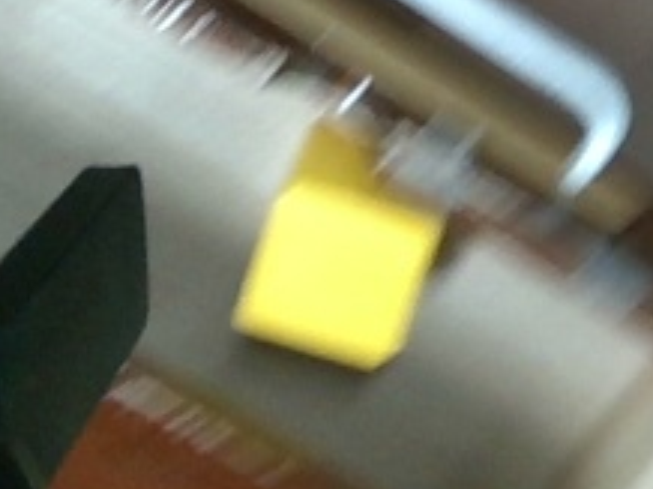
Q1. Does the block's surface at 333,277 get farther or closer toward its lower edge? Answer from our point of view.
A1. farther

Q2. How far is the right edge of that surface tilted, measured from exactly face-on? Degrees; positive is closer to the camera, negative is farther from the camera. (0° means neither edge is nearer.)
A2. 9

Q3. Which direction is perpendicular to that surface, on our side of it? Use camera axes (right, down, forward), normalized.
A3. (-0.13, 0.60, -0.79)

